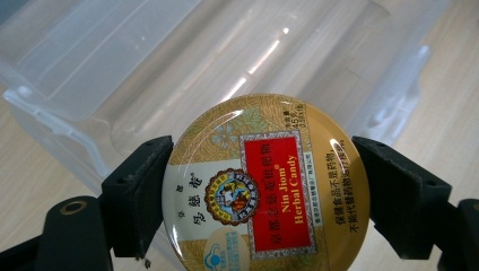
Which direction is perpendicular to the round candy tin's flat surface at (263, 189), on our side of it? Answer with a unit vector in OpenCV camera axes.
x=0.00, y=-0.15, z=-0.99
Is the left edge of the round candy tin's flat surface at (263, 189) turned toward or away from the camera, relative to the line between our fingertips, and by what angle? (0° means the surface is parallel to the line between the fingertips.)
0 deg
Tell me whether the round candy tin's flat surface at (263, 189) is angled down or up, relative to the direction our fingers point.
Up
